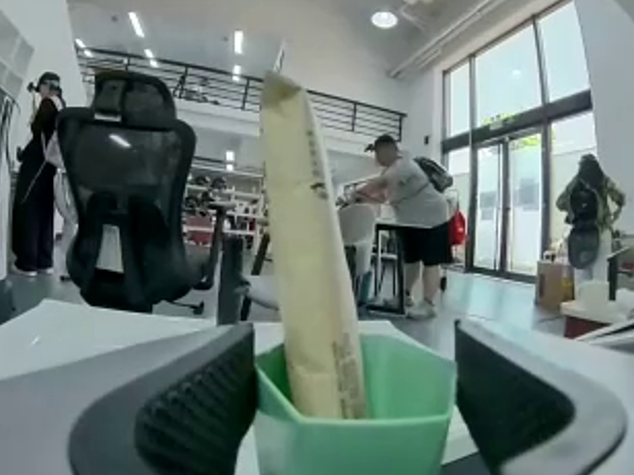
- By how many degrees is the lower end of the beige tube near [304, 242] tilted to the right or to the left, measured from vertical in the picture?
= right by 9°
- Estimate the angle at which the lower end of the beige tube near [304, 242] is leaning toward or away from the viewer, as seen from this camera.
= toward by 10°
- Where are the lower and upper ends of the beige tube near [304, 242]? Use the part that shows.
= [337, 422] and [282, 69]
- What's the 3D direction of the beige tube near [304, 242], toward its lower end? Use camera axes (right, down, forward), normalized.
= (0.16, 0.98, -0.13)
